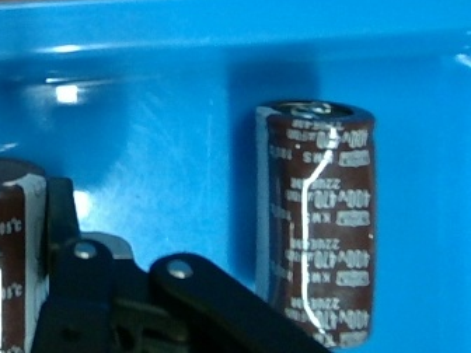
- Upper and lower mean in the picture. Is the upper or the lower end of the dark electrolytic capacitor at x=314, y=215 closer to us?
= upper
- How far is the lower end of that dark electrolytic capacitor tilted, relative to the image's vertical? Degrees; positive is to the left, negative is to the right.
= -4
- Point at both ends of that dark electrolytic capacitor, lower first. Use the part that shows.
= x=323, y=345 and x=306, y=101
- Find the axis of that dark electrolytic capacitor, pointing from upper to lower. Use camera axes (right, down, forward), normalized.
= [0.02, 0.96, 0.29]
